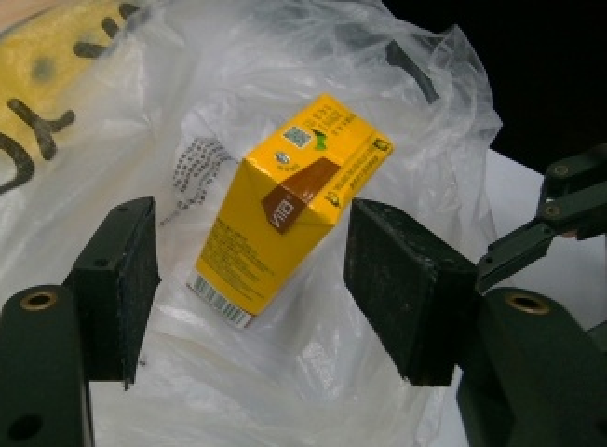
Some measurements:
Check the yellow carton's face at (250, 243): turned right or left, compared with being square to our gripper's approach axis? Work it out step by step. Normal (right, down, forward): (-0.43, 0.57, -0.70)
Fingers: (-0.21, -0.30, 0.93)
Result: left
